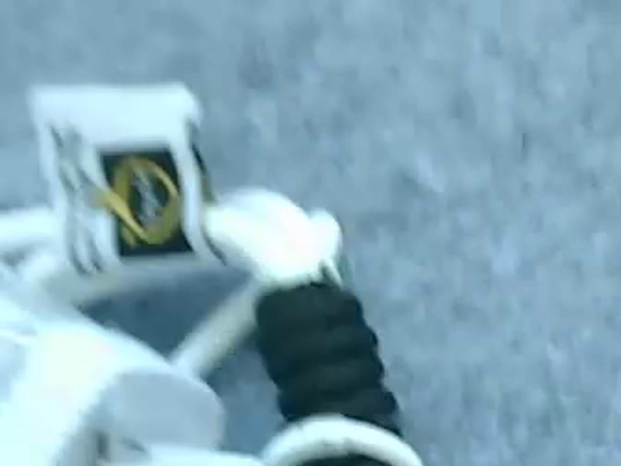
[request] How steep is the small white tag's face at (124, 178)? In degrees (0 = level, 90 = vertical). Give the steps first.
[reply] Normal (right, down, forward): (-0.49, 0.12, -0.86)
Up: (-0.38, -0.40, -0.83)
Result: 31°.
